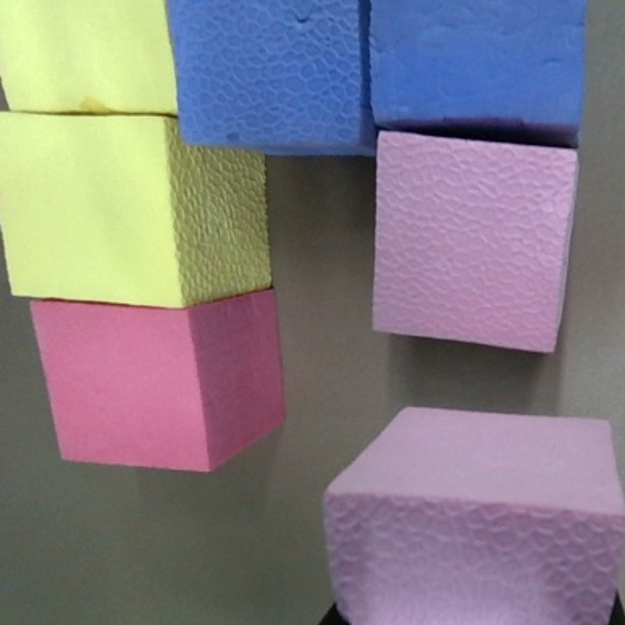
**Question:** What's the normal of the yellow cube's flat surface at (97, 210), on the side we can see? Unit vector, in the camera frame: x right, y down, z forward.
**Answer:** [-0.43, 0.12, -0.89]

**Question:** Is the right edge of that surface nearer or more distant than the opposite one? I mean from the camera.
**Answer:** nearer

